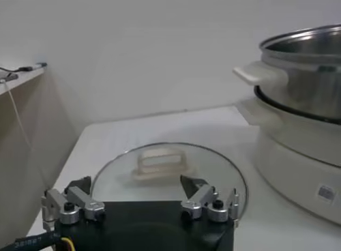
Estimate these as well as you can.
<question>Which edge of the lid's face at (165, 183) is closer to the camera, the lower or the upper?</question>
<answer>Lower.</answer>
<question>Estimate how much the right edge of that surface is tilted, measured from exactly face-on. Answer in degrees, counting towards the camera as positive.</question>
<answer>6</answer>
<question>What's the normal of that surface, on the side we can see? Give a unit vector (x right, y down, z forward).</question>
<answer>x=-0.08, y=-0.89, z=-0.44</answer>
